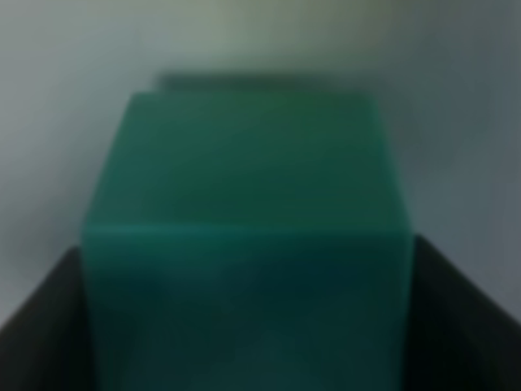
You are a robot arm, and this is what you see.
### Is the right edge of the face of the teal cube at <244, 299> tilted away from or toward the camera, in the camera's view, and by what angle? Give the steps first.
Normal (right, down, forward): x=0.02, y=0.45, z=-0.89
Result: 0 degrees

